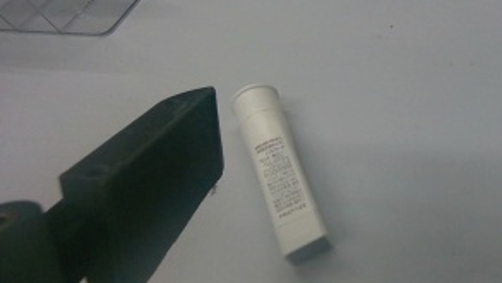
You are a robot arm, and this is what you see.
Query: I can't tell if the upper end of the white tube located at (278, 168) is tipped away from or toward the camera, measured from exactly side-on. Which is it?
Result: away
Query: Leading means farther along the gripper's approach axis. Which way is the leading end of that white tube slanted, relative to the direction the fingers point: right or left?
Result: left
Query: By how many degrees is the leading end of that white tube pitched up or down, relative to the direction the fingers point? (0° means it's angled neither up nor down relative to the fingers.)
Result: 31° up
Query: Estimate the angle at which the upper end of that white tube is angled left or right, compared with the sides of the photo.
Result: 19° left
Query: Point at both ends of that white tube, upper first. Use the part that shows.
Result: (249, 85) and (309, 256)
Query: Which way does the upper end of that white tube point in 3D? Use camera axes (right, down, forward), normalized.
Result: [-0.25, -0.78, 0.57]
